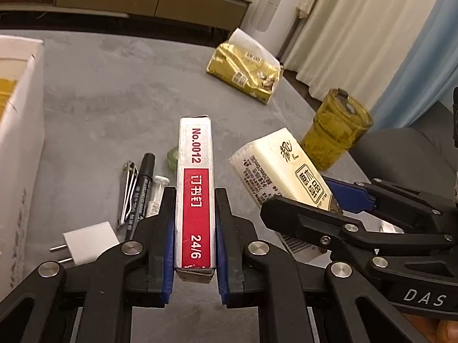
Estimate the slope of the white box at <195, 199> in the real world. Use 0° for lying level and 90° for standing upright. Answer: 11 degrees
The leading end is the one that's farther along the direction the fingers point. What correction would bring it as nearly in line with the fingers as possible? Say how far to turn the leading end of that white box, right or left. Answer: turn it left by 1 degree
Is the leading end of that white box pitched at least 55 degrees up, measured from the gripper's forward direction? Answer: nope
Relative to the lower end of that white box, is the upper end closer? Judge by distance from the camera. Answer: nope
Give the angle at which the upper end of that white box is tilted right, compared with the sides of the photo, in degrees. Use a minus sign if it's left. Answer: 1
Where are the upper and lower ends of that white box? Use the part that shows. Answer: <196, 116> and <193, 281>
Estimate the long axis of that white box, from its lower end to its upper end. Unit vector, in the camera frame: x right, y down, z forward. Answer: (-0.06, -0.86, 0.50)
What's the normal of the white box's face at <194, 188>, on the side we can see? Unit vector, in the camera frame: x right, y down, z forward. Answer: (0.12, -0.51, -0.86)
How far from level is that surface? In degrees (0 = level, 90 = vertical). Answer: 21 degrees
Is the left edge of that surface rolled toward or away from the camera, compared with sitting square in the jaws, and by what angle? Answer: 0 degrees
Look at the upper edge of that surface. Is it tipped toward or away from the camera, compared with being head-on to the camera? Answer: away
